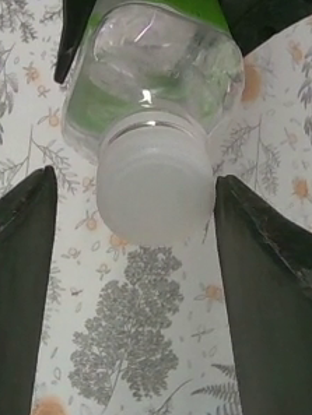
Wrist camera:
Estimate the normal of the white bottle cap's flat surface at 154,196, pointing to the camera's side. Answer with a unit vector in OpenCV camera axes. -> [0.07, 0.61, -0.79]
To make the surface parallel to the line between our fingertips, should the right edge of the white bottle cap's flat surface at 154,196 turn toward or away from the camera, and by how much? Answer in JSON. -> {"turn": "toward", "degrees": 3}
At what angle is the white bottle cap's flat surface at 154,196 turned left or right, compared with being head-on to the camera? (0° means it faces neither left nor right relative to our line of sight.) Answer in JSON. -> {"direction": "right", "degrees": 5}
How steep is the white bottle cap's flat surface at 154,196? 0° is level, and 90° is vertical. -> 45 degrees.
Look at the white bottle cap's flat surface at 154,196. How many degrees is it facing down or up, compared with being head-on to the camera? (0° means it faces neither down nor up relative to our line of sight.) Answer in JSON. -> {"direction": "down", "degrees": 36}
